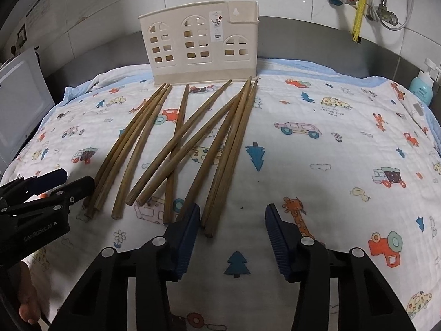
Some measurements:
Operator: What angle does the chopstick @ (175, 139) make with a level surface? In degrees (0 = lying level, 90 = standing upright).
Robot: 2°.
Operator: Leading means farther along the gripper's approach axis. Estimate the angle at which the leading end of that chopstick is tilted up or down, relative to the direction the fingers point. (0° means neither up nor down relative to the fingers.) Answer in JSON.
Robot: {"direction": "up", "degrees": 33}
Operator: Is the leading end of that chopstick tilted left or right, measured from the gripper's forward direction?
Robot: Right.
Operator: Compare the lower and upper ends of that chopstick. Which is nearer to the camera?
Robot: Lower.
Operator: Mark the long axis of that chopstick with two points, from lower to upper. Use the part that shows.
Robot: (126, 204) and (231, 80)
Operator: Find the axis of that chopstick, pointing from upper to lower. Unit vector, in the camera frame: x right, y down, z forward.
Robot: [-0.38, 0.71, -0.60]
